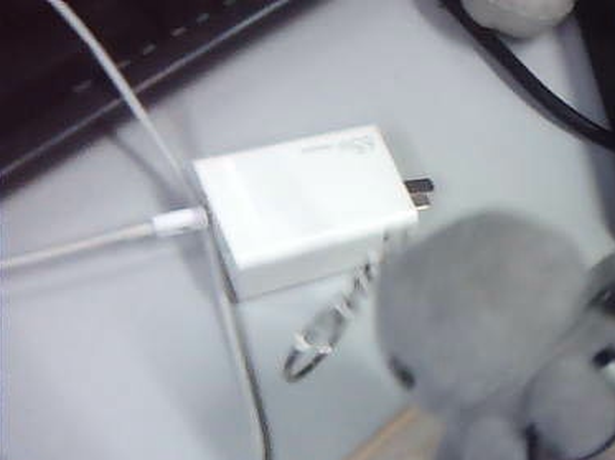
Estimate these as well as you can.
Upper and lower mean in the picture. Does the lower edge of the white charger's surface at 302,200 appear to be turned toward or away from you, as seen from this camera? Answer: toward
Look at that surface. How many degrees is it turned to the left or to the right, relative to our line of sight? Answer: right by 5 degrees
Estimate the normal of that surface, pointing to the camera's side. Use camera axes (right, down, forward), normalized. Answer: (0.08, -0.45, -0.89)
